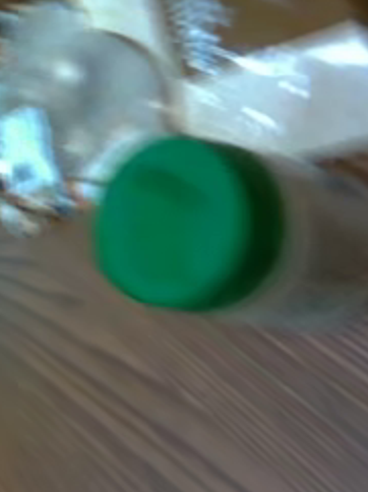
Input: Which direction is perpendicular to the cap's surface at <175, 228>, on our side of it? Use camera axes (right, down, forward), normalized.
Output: [-0.61, -0.13, -0.78]
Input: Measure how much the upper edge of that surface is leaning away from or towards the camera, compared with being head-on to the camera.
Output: away from the camera by 10 deg
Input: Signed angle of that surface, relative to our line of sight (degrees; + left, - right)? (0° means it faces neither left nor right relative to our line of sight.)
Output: 38
